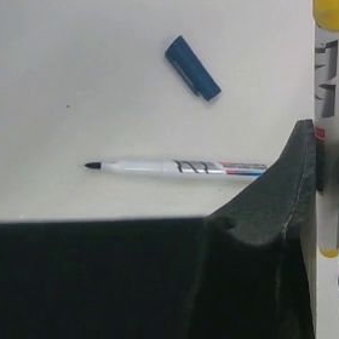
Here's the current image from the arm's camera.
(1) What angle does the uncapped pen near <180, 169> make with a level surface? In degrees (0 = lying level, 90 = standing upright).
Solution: 1°
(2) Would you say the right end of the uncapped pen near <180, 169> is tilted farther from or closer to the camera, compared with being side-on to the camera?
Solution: farther
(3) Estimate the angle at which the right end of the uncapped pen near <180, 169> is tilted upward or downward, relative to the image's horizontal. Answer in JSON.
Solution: {"direction": "down", "degrees": 2}
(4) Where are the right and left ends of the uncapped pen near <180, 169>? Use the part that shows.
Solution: <266, 173> and <85, 165>
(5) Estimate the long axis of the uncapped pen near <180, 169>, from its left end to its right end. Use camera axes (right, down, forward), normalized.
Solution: (0.96, 0.08, 0.28)
